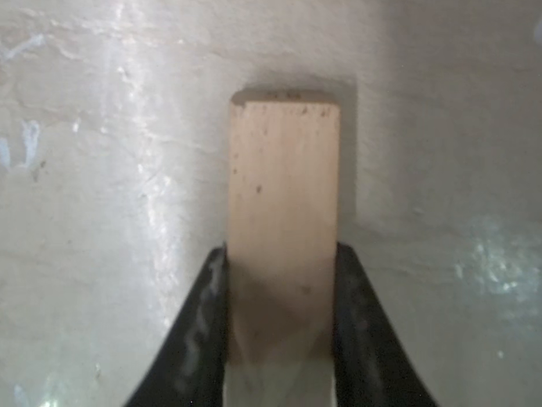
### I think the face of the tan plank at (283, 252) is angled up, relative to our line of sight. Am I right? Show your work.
Normal (right, down, forward): (-0.02, 0.34, -0.94)
Result: nope

